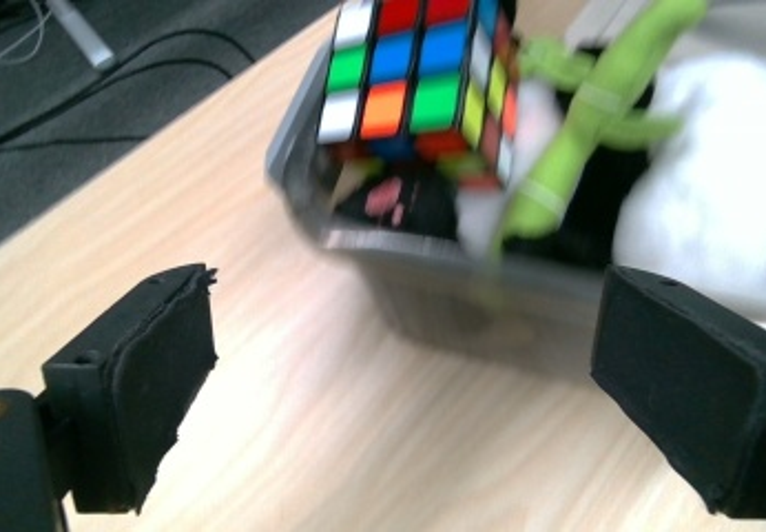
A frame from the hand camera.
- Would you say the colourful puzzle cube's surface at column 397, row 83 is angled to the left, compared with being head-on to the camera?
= Yes.
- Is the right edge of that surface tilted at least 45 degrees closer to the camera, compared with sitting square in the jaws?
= No.
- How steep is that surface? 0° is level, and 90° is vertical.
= 23 degrees.
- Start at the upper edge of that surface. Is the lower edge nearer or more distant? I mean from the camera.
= Nearer.
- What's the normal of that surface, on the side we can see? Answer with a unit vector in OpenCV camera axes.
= x=-0.41, y=-0.23, z=-0.88
